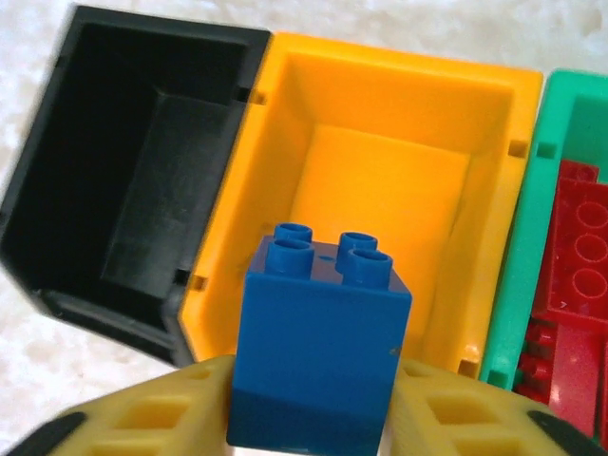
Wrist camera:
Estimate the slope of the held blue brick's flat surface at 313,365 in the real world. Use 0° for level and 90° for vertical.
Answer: 27 degrees
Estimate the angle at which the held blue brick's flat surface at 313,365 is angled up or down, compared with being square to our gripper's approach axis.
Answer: Up by 11 degrees
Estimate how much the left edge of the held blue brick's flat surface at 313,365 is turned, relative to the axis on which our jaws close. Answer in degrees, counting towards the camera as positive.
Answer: -2
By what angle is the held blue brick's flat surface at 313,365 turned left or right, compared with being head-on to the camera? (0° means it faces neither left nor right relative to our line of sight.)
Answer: Left by 1 degree
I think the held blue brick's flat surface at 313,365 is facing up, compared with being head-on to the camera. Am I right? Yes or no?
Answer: No
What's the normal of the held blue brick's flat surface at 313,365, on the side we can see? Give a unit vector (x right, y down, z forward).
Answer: x=-0.04, y=0.25, z=-0.97
